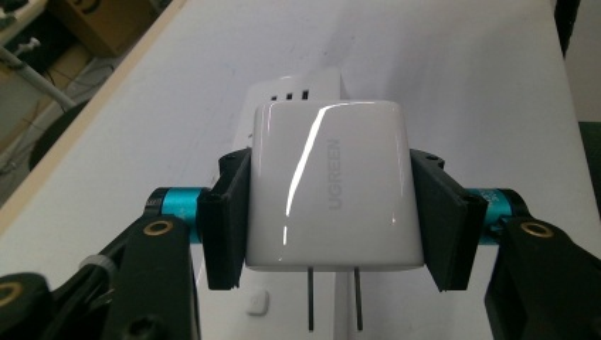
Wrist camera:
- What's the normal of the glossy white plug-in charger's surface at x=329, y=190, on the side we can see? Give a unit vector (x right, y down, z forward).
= (-0.06, -0.30, -0.95)
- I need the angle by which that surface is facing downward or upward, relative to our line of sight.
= upward by 14 degrees
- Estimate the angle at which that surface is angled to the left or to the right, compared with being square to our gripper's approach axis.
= to the left by 4 degrees
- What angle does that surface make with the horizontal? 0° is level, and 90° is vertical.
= 24 degrees
